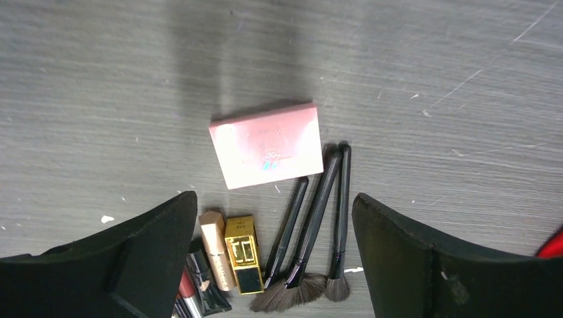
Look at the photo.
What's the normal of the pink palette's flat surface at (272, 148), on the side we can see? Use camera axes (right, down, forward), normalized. x=0.09, y=0.46, z=-0.89
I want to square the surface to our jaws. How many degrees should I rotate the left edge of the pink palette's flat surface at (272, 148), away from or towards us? Turn it away from us by 4°
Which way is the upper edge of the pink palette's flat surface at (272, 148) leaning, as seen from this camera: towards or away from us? Towards us
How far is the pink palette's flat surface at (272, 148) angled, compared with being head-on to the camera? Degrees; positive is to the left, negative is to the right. -4
